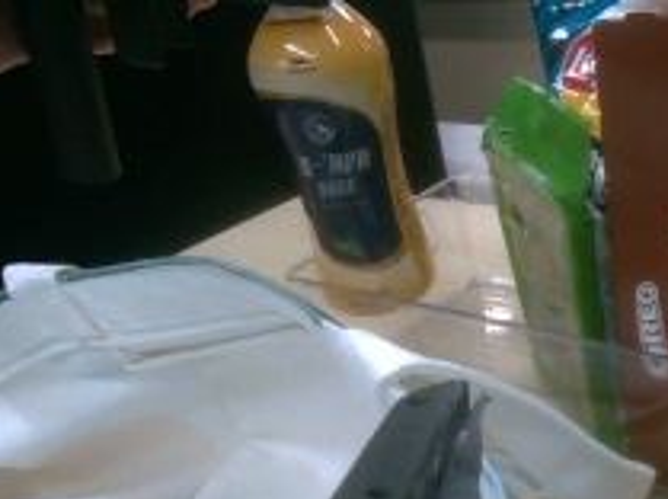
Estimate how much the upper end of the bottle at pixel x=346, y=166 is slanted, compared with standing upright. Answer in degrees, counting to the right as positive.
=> 1
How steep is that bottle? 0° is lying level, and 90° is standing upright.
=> 87 degrees
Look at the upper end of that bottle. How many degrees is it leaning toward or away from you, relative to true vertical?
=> 3 degrees toward
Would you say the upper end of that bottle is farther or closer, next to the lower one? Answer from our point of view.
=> Closer
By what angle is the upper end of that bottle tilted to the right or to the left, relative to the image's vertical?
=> 15 degrees left
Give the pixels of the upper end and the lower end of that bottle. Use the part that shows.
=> x=301, y=0 and x=386, y=309
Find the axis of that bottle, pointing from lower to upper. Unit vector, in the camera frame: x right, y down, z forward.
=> (-0.24, -0.88, -0.41)
